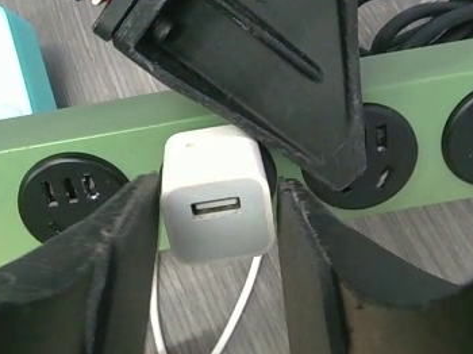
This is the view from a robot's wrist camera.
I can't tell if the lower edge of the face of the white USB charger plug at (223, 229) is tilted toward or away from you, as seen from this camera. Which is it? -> Away.
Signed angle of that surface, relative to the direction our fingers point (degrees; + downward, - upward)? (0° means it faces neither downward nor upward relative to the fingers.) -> -26
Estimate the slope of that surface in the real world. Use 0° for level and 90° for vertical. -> 47 degrees.
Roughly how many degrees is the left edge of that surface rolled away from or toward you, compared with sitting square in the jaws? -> 3 degrees toward.
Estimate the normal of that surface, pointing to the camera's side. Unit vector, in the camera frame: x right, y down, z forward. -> x=0.07, y=0.49, z=-0.87
